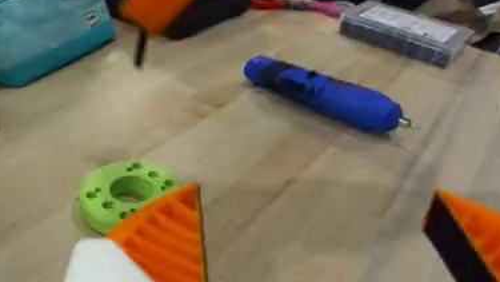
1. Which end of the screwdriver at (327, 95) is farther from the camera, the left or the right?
left
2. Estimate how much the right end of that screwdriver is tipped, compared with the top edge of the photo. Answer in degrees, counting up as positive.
-20
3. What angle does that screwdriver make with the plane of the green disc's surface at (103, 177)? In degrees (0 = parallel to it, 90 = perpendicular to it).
2 deg
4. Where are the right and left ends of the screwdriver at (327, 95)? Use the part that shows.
(414, 127) and (244, 65)
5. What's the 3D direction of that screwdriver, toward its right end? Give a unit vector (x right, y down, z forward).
x=0.81, y=0.37, z=-0.45
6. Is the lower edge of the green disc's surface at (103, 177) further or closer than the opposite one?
closer
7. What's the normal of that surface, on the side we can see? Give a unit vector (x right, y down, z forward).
x=0.15, y=-0.84, z=-0.53
